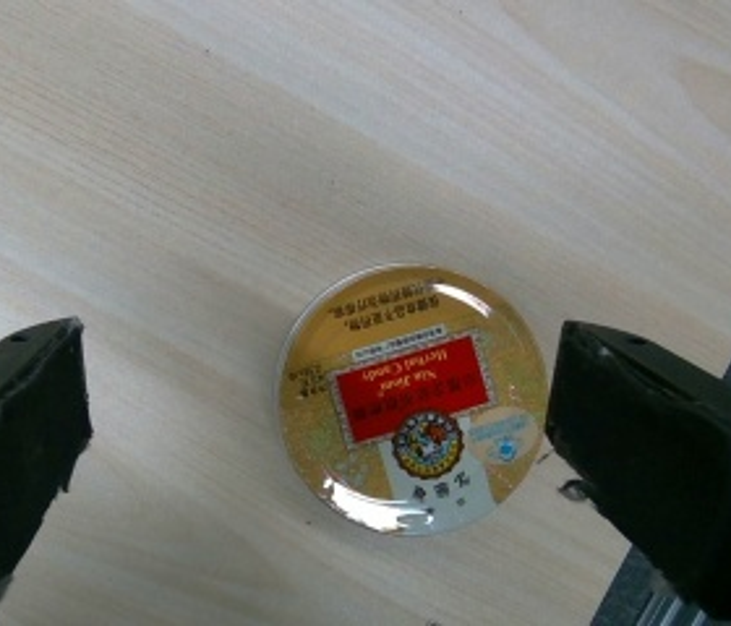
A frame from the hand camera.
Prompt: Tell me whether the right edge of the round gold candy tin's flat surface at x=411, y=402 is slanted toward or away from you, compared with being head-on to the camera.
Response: away

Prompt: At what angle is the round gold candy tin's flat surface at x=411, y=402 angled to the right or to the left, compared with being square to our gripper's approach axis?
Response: right by 2 degrees

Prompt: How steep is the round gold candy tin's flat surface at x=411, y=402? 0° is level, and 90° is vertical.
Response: 1 degree

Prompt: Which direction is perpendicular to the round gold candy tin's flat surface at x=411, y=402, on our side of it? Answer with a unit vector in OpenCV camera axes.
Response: (0.21, 0.02, -0.98)

